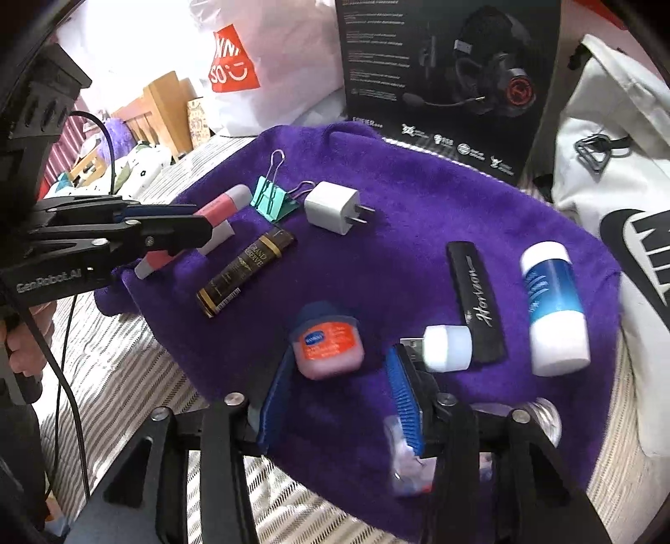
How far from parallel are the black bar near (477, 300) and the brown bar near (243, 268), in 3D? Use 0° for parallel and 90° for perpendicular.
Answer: 44 deg
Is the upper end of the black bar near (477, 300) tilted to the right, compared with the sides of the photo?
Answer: no
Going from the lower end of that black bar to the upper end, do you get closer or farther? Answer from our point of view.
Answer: farther
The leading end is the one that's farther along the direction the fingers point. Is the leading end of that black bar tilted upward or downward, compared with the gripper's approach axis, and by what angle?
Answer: 43 deg upward
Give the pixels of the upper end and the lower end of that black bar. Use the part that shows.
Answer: (455, 240) and (494, 363)
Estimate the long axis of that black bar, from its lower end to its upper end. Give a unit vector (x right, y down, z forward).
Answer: (-0.04, -0.82, 0.58)
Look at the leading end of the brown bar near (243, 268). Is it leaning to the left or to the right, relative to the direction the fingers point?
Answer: to the right
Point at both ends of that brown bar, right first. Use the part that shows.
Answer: (287, 229) and (201, 309)
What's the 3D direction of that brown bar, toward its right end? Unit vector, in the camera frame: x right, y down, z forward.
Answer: (0.66, -0.67, 0.35)
